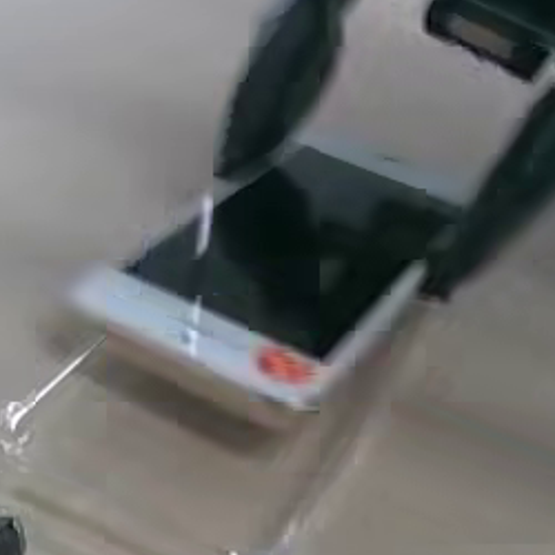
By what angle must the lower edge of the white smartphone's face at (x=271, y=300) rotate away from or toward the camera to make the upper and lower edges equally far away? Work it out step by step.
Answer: Normal (right, down, forward): [0.15, -0.84, -0.52]
Result: turn it away from the camera by 57 deg
